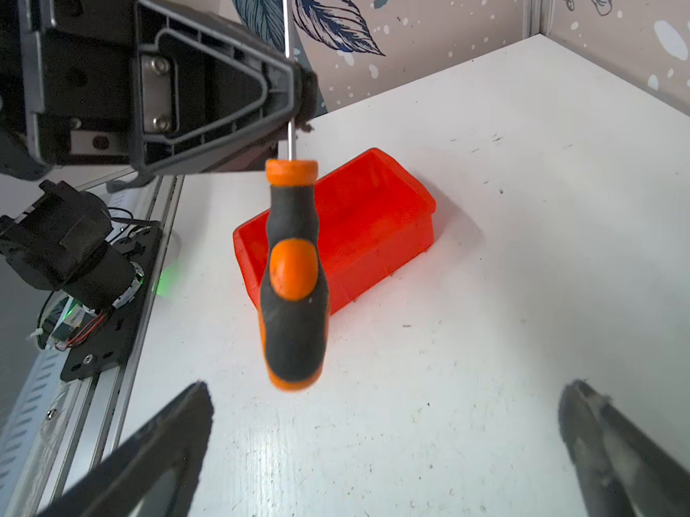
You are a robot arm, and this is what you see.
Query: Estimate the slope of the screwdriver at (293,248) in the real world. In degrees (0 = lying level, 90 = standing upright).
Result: 42 deg
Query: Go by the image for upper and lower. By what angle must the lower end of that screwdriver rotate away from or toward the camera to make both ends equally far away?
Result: Turn it 5 deg toward the camera
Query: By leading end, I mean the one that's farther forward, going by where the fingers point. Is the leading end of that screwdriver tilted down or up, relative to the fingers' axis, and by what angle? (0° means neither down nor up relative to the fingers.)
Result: 60 deg up
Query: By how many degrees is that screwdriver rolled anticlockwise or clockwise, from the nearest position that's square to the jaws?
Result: 1 deg anticlockwise
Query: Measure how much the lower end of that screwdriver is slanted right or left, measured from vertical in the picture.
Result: 1 deg right
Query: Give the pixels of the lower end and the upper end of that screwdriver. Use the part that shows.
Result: (295,390) and (292,118)
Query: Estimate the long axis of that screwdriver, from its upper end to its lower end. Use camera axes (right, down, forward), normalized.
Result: (0.03, 0.99, 0.10)
